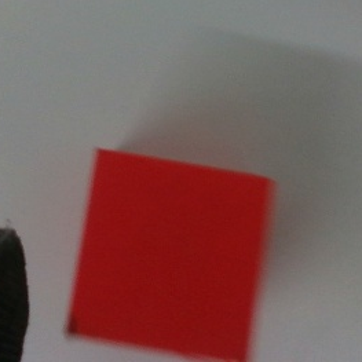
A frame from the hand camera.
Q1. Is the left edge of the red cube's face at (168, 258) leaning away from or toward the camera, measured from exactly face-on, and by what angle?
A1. toward by 1 deg

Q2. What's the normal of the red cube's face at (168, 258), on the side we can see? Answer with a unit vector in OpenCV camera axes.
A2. [0.04, -0.06, -1.00]

